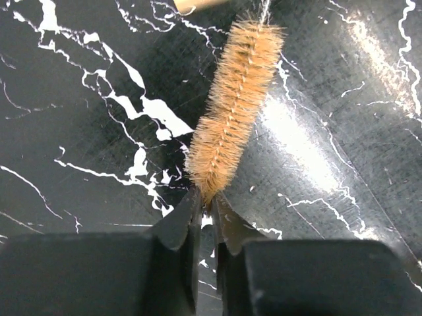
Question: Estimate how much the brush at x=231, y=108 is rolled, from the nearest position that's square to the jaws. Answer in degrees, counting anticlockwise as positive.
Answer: -23

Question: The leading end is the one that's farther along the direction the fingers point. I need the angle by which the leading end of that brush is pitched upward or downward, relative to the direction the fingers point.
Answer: 53 deg upward

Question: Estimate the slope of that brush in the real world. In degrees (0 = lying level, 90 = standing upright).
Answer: 5 deg

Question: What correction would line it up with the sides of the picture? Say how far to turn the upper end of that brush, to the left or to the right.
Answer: turn it 20 deg to the left

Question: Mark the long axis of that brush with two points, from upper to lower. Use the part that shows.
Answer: x=271, y=0 and x=197, y=200

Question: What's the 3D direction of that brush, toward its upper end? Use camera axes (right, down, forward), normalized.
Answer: (0.33, -0.92, -0.20)

